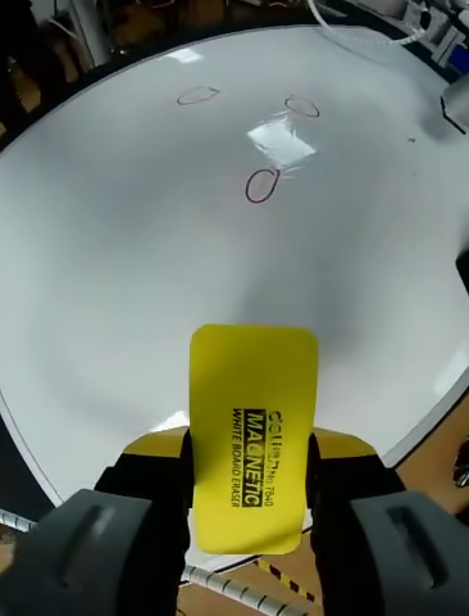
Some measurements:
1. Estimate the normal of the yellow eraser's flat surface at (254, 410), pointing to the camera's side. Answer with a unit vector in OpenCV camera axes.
[0.02, -0.29, -0.96]
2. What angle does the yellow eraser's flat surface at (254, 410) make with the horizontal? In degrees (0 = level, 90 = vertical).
9°.
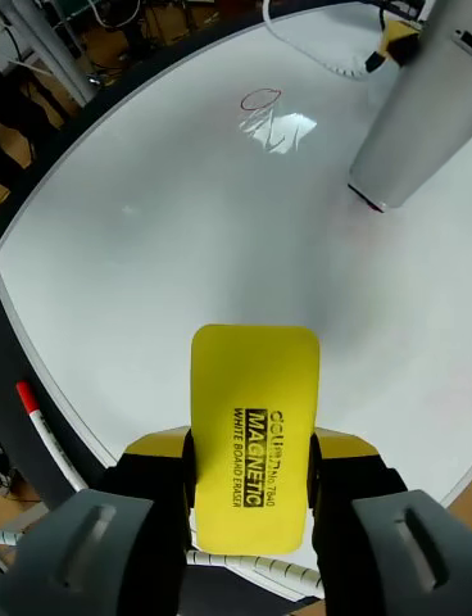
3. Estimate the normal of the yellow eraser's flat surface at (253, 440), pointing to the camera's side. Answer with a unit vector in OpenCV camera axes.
[-0.04, -0.17, -0.98]
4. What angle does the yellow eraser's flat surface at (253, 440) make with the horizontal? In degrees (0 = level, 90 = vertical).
7°.
